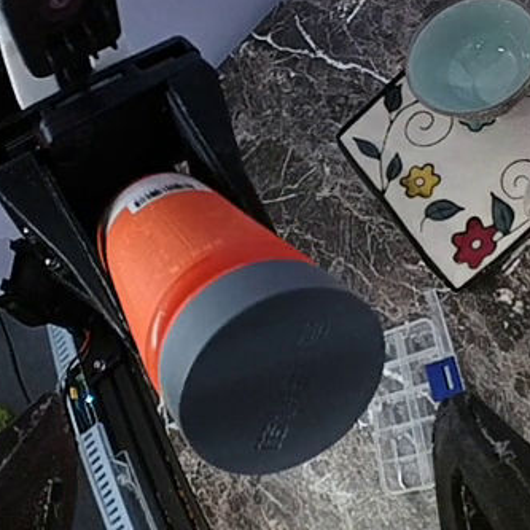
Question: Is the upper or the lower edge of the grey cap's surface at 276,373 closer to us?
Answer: The upper edge

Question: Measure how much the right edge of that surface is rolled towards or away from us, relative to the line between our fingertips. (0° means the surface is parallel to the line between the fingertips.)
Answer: 22° away from us

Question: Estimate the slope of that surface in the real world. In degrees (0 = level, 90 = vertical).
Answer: 71°

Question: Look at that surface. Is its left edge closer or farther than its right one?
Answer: Closer

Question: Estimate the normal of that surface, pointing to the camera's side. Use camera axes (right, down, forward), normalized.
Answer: [0.39, 0.35, -0.85]

